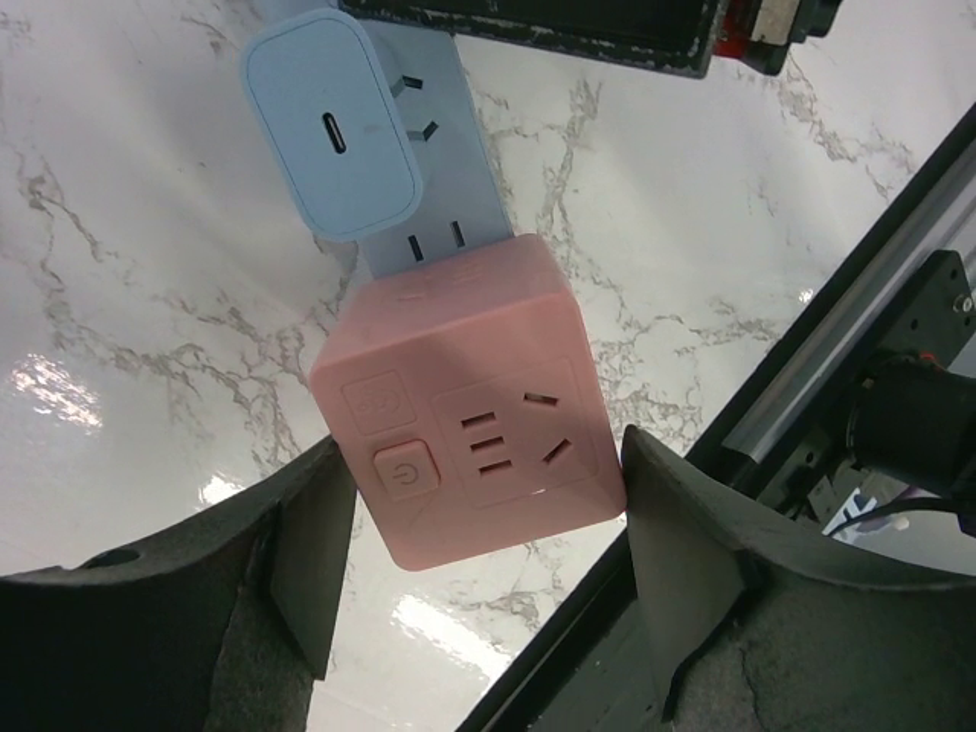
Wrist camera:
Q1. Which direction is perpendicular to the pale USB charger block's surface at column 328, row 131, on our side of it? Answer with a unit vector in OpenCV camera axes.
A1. x=0.20, y=0.35, z=-0.92

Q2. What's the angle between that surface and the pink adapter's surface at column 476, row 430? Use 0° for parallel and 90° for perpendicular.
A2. 7 deg

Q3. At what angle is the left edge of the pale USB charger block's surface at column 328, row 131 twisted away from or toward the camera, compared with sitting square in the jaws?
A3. 12 deg toward

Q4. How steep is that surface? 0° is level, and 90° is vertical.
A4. 15 deg

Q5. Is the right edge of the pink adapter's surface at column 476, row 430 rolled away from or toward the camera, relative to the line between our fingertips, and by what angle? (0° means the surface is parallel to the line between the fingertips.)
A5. 6 deg away

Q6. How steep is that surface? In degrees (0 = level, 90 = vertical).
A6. 21 deg

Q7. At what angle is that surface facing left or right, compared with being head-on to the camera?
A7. 4 deg right

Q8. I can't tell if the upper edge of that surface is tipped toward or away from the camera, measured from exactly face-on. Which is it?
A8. toward

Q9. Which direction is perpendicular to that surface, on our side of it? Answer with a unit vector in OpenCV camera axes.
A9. x=0.08, y=0.33, z=-0.94

